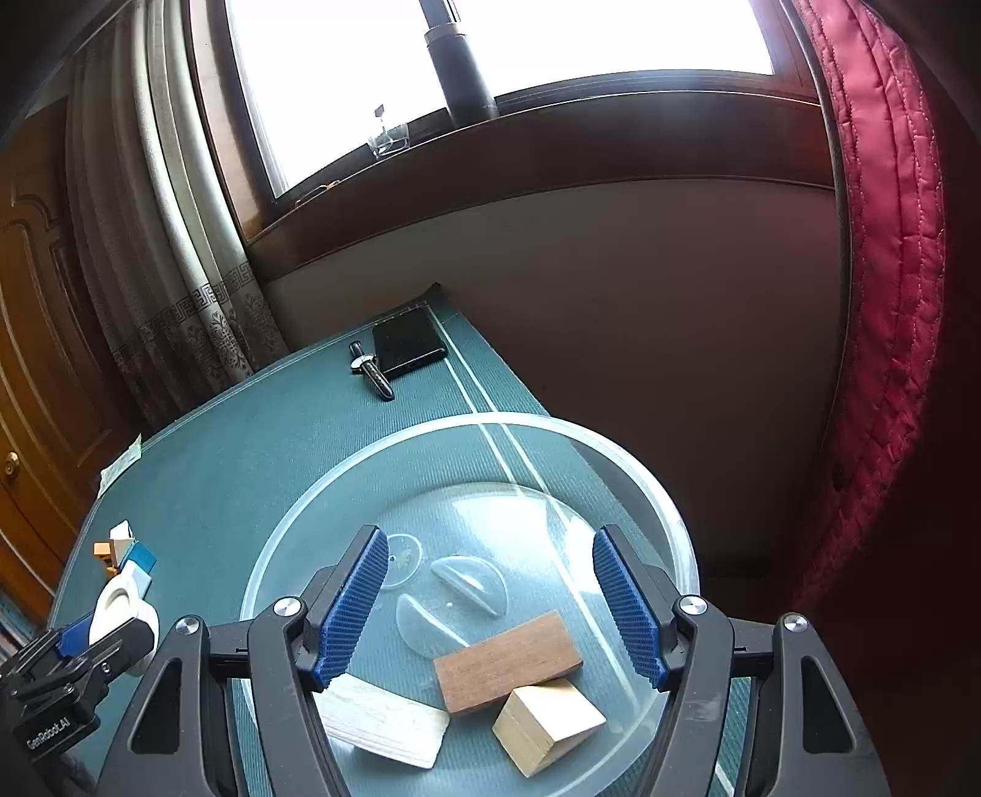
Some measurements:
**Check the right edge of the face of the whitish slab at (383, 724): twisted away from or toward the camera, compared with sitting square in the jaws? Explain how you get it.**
Normal (right, down, forward): [0.50, -0.73, -0.47]
Line between the fingertips: [1.00, 0.00, 0.00]
Result: away

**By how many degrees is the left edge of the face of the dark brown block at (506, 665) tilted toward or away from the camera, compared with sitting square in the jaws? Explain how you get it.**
Normal (right, down, forward): [-0.25, -0.80, -0.55]
Line between the fingertips: [1.00, 0.00, 0.00]
Result: away by 15°

